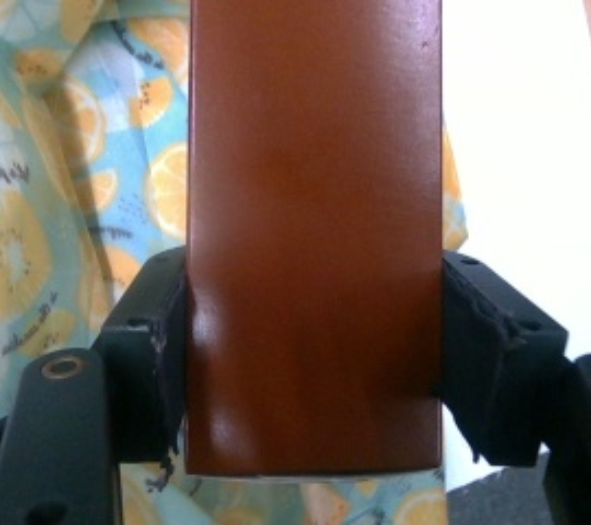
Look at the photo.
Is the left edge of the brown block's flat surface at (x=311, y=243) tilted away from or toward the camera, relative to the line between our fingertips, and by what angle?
toward by 1°
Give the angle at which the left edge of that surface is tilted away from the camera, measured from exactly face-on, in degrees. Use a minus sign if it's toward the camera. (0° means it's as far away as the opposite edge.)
-7
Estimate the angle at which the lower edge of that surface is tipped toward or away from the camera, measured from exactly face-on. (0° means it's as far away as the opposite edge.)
toward by 4°
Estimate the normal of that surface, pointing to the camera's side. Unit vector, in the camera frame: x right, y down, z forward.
[0.09, -0.04, -1.00]
